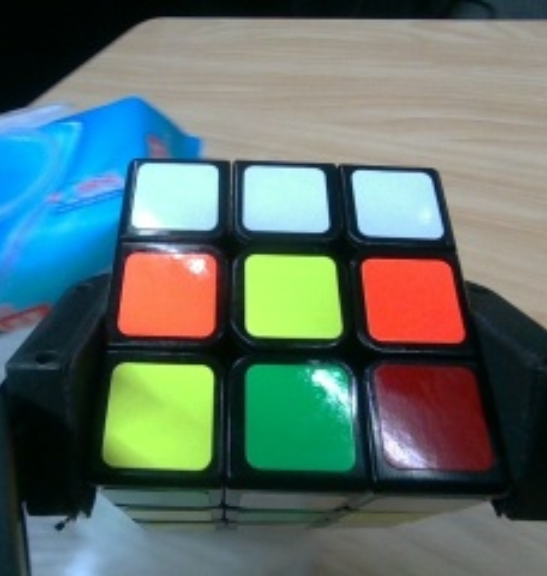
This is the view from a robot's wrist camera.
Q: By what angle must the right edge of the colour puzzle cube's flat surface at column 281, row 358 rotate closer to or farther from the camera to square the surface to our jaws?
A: 0 degrees
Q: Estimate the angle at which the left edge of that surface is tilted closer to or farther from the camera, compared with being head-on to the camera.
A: Closer by 7 degrees
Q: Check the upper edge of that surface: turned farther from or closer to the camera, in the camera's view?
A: Farther
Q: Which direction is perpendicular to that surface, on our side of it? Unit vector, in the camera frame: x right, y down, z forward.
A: [0.09, -0.48, -0.87]
